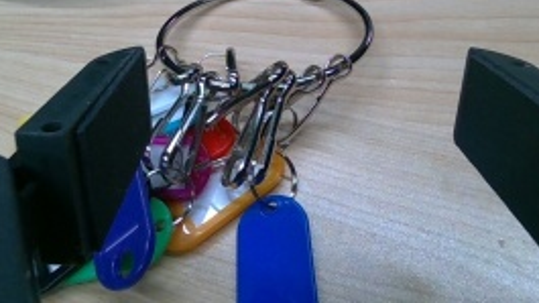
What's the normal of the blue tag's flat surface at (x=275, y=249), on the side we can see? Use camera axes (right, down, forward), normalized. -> x=-0.17, y=-0.54, z=-0.82
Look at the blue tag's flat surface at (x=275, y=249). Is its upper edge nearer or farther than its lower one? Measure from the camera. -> Farther.
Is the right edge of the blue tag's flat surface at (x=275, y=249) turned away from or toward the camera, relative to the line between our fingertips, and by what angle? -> Toward by 11°.
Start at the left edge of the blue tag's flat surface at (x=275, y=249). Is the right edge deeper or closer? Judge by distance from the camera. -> Closer.
